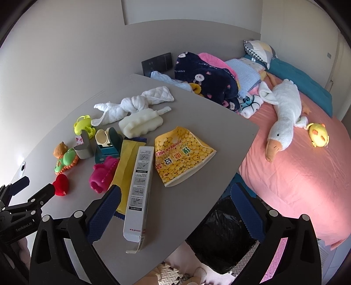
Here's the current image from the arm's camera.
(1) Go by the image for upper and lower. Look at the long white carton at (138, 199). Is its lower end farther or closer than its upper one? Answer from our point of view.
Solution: Closer.
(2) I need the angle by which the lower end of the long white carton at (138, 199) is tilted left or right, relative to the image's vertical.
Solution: Left by 8 degrees.
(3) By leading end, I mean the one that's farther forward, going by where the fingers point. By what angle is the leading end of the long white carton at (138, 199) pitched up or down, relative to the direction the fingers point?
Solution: Up by 40 degrees.
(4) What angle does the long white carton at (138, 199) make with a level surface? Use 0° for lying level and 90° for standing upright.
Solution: 0 degrees.
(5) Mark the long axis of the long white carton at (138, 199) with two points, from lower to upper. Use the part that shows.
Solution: (131, 253) and (147, 145)
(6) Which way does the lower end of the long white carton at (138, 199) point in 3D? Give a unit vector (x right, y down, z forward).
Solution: (-0.05, 0.80, -0.60)
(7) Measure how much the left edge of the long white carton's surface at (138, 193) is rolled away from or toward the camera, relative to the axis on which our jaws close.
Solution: Away by 2 degrees.
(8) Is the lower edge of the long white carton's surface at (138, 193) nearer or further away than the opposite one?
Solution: Nearer.
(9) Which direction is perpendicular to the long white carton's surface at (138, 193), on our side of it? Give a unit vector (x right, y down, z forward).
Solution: (-0.03, -0.61, -0.79)
